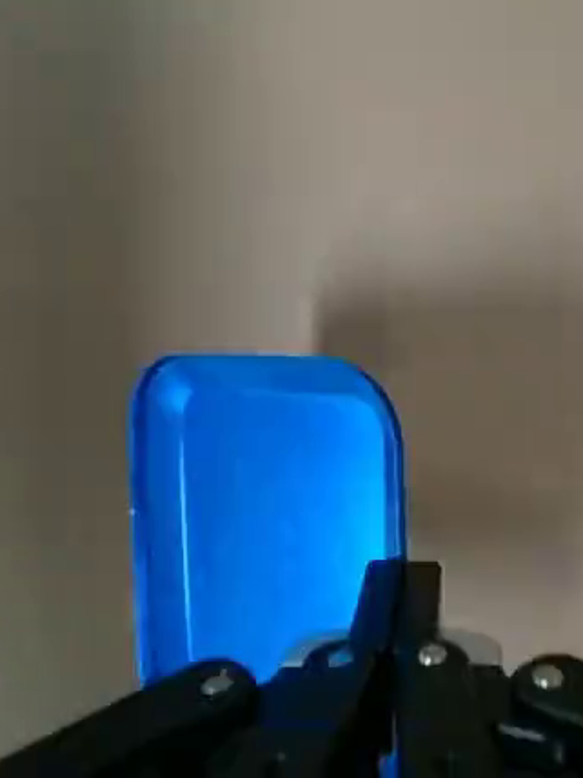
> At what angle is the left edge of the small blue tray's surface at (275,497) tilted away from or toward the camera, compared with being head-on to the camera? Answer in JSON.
{"direction": "away", "degrees": 29}
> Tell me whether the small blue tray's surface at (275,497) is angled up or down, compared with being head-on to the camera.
Down
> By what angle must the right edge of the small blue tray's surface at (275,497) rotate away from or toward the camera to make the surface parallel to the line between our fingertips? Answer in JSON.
{"turn": "away", "degrees": 15}
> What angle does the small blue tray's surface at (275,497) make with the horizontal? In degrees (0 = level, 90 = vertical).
6°
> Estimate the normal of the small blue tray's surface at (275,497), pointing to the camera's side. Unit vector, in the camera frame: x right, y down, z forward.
[-0.46, 0.11, -0.88]
